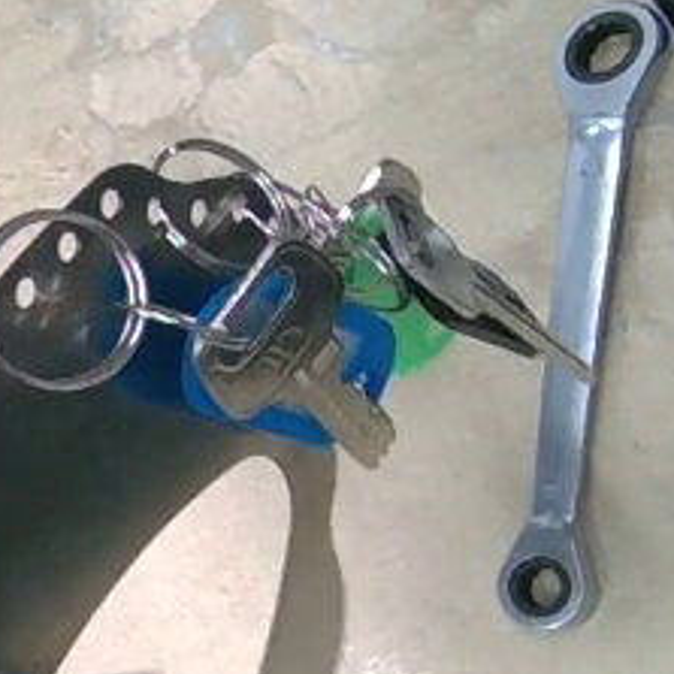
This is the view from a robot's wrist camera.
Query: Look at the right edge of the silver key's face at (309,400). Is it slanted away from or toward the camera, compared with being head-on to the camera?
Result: Away.
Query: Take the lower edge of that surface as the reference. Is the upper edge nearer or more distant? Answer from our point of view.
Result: Nearer.
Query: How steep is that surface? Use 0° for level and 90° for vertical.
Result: 83°.
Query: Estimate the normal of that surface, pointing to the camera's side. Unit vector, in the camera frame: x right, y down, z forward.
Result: [0.65, 0.40, -0.64]
